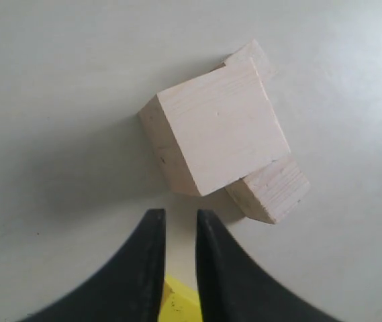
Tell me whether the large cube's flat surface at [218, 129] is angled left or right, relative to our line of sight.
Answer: right
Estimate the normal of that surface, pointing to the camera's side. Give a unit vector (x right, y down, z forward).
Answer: x=0.30, y=-0.05, z=-0.95
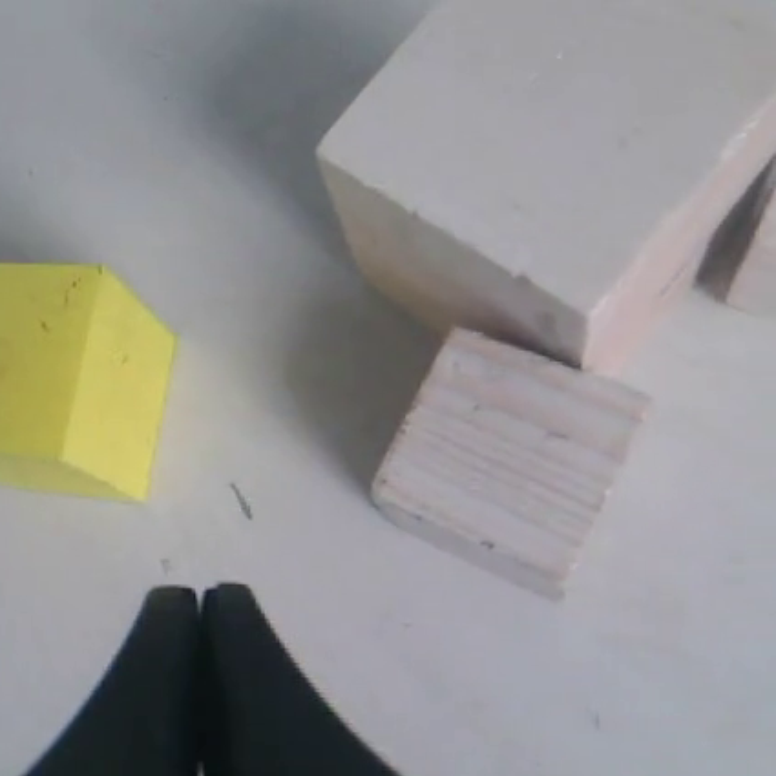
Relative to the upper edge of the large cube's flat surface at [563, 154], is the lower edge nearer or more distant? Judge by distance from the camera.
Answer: nearer
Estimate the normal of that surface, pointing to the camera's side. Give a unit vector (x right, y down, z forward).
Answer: x=-0.16, y=-0.31, z=-0.94
